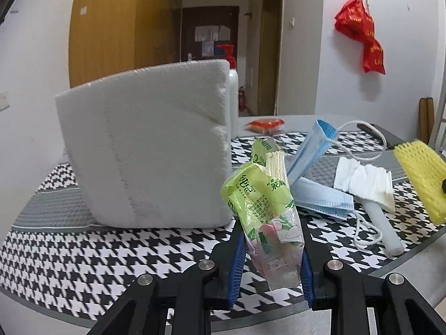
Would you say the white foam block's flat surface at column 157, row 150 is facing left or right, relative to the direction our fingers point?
Right
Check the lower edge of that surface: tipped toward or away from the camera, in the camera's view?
Away
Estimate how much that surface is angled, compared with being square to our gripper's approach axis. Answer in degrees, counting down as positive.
15
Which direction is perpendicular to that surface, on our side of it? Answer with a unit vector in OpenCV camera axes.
[-0.01, 0.48, -0.88]
